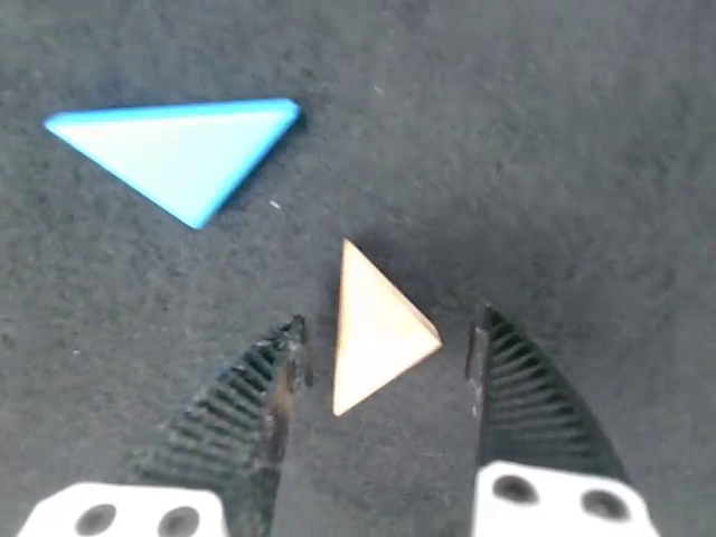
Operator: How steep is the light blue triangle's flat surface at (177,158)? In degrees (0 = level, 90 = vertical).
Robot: 1°
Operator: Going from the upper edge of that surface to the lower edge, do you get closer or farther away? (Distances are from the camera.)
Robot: Farther away
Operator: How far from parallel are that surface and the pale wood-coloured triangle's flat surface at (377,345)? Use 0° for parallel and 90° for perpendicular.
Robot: 4°
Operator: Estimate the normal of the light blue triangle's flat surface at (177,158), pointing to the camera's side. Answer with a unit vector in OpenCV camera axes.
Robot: x=0.02, y=0.40, z=-0.91
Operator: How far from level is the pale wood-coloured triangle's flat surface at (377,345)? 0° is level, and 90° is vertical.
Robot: 5°
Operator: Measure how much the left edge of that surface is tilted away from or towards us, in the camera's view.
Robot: 0°
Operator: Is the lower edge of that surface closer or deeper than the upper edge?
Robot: Deeper
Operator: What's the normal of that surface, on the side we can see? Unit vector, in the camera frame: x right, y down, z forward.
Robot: x=-0.04, y=0.36, z=-0.93
